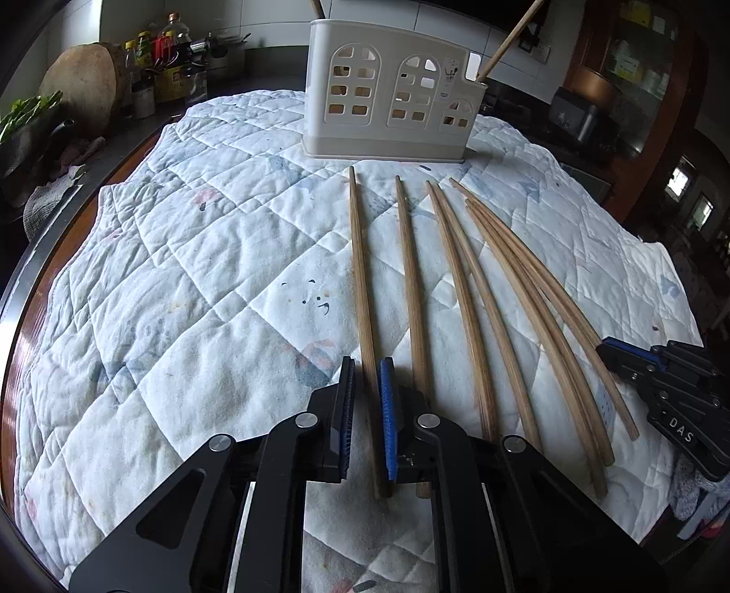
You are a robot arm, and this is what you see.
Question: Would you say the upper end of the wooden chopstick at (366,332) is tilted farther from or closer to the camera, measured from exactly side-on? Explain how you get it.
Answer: Ends: upper (351,166); lower (382,497)
Axis, lower to upper (right, down, forward): x=-0.08, y=-0.80, z=0.59
Result: farther

